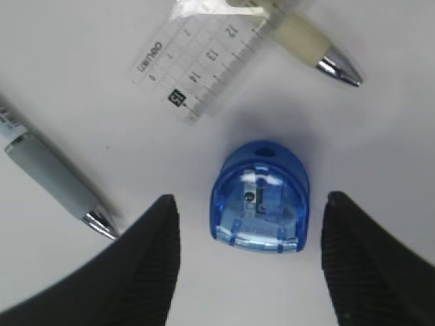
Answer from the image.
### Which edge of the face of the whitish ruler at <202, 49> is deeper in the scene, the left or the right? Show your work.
Normal (right, down, forward): (-0.21, 0.42, -0.88)
Result: the left edge

